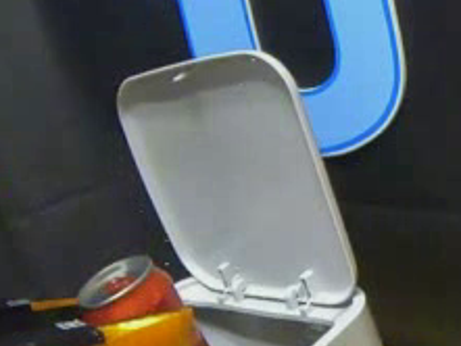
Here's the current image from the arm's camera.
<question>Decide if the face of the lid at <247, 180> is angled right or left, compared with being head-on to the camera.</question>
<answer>left</answer>
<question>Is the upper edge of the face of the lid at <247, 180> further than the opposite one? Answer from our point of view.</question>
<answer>nope</answer>
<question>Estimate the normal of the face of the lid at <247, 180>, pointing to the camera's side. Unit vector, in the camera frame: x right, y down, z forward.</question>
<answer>(-0.69, 0.39, -0.61)</answer>
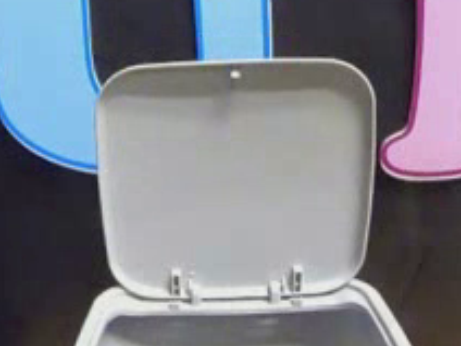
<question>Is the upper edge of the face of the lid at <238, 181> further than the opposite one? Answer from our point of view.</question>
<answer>nope</answer>
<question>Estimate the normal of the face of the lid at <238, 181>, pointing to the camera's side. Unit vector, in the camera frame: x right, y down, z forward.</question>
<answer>(0.05, 0.36, -0.93)</answer>
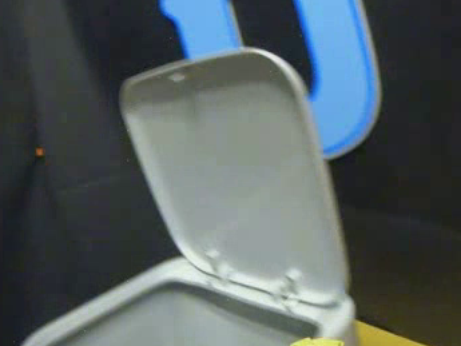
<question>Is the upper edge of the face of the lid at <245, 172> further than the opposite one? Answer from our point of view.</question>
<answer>nope</answer>
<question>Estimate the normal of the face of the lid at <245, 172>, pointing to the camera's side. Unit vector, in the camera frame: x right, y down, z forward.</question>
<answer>(-0.70, 0.36, -0.61)</answer>
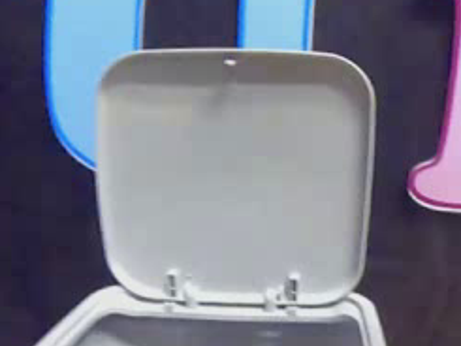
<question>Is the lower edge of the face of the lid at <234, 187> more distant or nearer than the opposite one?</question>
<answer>more distant</answer>
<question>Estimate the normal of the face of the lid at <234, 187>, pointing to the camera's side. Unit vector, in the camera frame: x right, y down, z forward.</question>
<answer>(-0.16, 0.23, -0.96)</answer>
